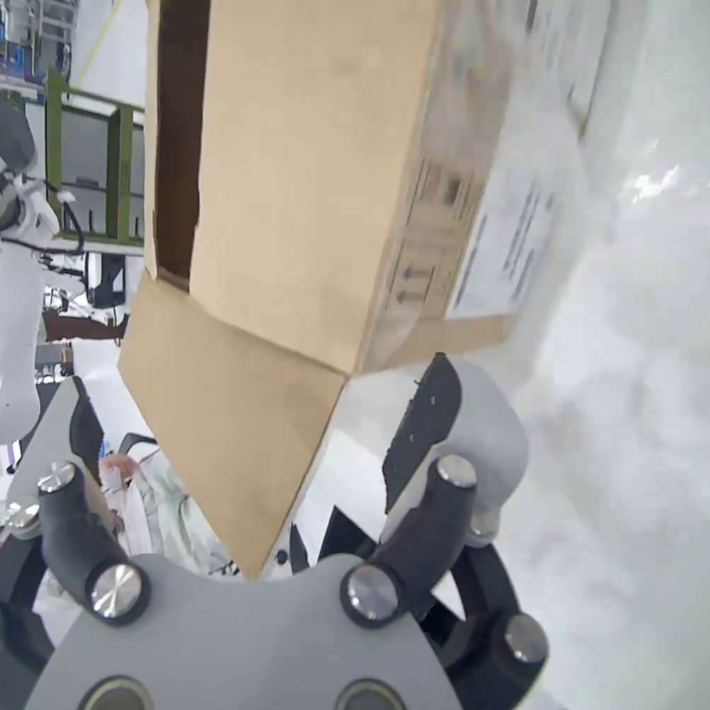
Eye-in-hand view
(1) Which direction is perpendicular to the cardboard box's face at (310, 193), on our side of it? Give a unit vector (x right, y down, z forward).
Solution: [-0.56, 0.16, -0.81]
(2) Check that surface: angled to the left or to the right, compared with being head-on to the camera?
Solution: left
